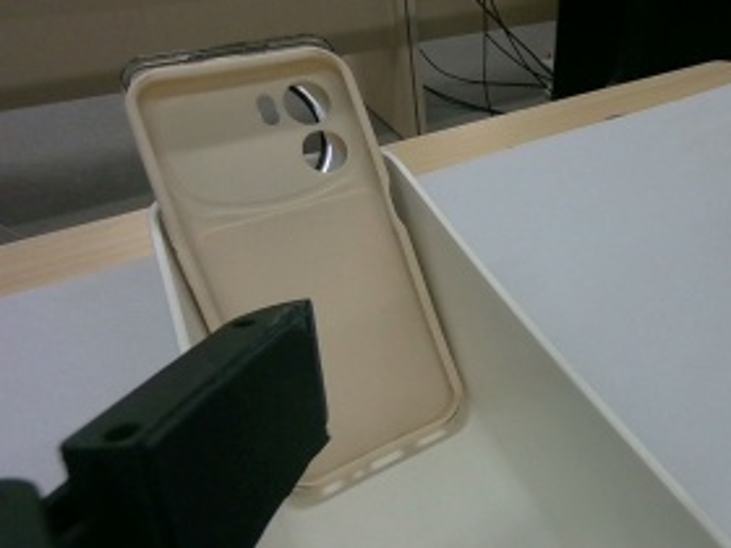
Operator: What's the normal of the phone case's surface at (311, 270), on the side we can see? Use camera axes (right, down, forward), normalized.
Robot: (0.12, -0.04, -0.99)
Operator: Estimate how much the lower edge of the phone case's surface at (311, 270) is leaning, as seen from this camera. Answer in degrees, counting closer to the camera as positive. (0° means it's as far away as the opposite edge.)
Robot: 2
